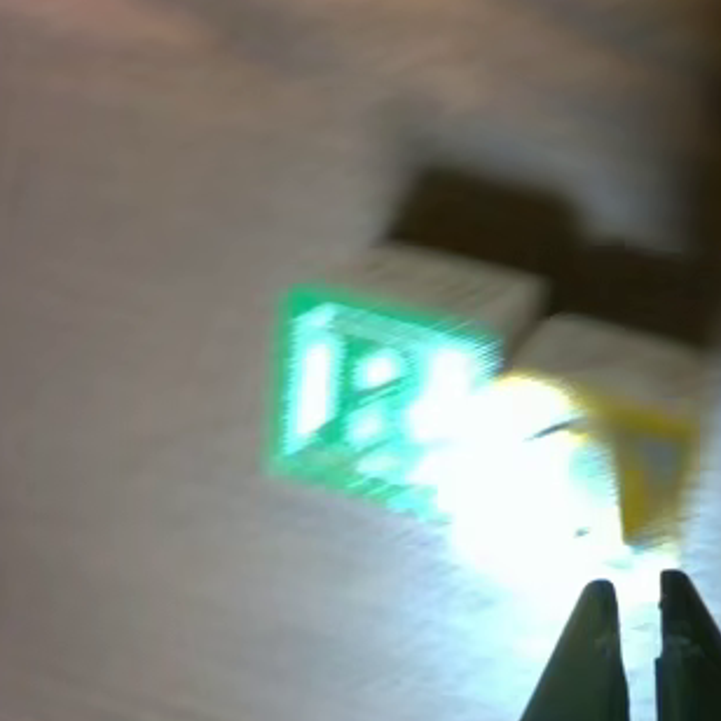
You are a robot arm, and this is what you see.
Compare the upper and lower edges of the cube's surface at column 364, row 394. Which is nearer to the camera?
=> upper
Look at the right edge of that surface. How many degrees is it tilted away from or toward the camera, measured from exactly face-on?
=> 27° toward
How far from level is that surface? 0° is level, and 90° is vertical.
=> 3°
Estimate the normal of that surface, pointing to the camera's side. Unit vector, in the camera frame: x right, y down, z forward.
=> x=-0.45, y=0.24, z=-0.86
